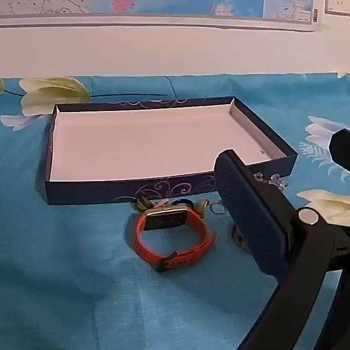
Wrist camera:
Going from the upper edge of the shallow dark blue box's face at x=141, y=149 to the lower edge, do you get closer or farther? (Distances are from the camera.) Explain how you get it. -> Normal (right, down, forward): [0.13, -0.77, -0.62]
Result: closer
